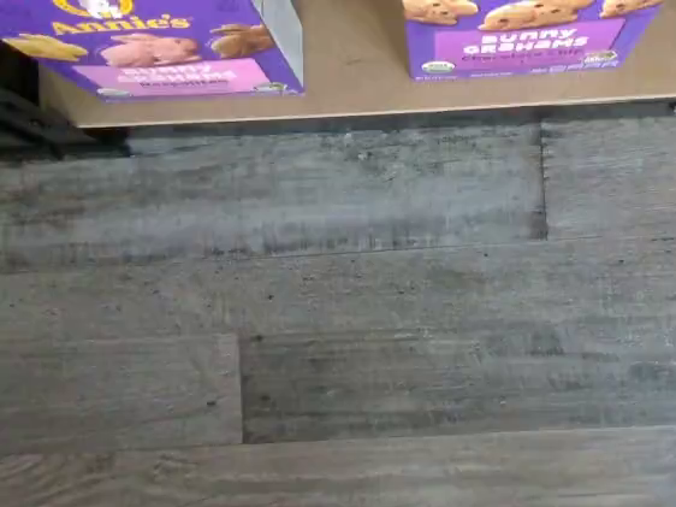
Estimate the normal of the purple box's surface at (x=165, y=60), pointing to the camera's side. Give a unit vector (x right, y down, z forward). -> x=0.05, y=1.00, z=-0.06
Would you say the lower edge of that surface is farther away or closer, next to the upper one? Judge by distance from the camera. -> farther away
